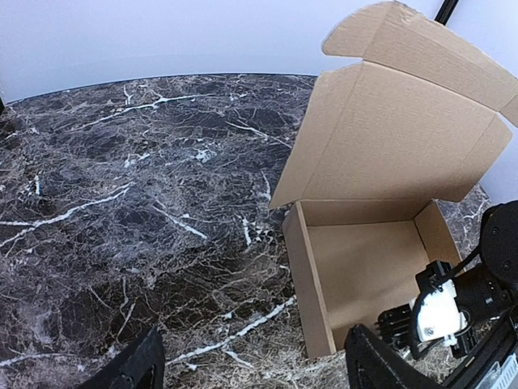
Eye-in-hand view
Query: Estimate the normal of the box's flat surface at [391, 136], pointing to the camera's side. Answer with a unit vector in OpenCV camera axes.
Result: (0.17, 0.78, -0.60)
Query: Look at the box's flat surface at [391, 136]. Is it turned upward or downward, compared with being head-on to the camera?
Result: down
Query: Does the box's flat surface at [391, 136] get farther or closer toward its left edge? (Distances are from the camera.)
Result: closer
